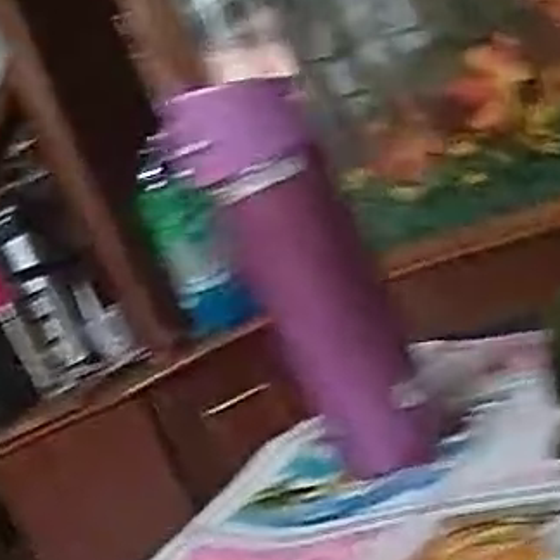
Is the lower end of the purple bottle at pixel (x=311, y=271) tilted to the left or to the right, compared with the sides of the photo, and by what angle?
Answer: Right by 25 deg
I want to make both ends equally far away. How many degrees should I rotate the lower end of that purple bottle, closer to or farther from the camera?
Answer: Turn it closer to the camera by 6 deg
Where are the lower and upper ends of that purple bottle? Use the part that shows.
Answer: (x=402, y=470) and (x=221, y=74)
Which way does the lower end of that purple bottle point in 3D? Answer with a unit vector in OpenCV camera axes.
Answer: [0.43, 0.90, 0.09]
